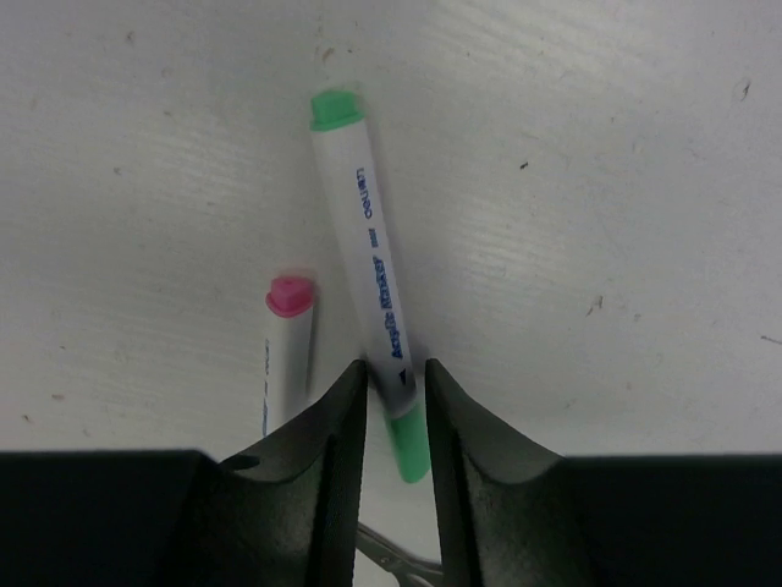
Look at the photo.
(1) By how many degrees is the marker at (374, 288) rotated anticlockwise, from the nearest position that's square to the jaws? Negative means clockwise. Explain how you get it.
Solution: Ends: upper (326, 91); lower (420, 480)
Axis, lower to upper (right, down, forward): (-0.20, -0.90, -0.40)
Fingers: (0.01, -0.76, 0.65)
Result: 12
